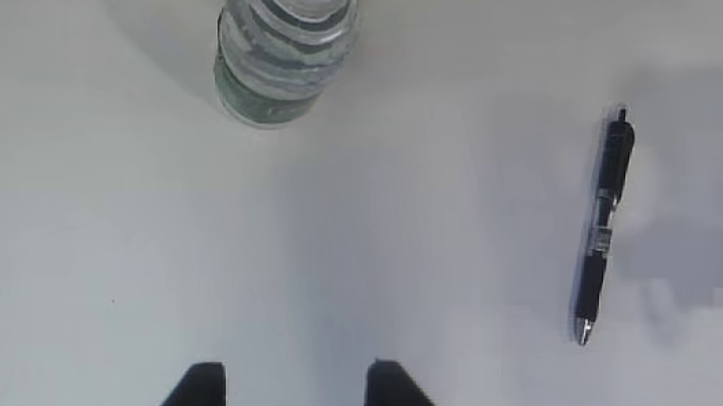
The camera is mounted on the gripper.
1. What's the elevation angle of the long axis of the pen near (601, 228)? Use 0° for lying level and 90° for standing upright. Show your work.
Ends: upper (624, 109); lower (578, 344)
Axis, lower to upper (right, down, forward): [0.20, -0.97, 0.12]
Up: [0.24, -0.09, -0.97]
Result: 1°
